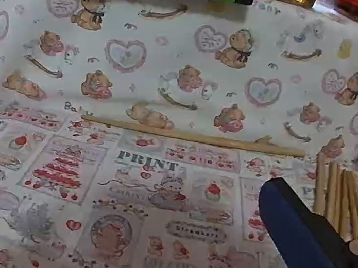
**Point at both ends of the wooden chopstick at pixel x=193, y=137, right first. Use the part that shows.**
x=305, y=153 and x=81, y=117

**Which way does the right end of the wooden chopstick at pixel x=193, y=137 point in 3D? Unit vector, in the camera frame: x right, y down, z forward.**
[0.98, 0.17, 0.07]

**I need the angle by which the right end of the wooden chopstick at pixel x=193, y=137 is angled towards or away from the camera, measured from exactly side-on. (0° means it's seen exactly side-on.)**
8° away from the camera.

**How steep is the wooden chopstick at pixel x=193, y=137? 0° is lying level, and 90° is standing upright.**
1°.

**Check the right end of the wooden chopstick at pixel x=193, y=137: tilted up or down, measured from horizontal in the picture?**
Down.

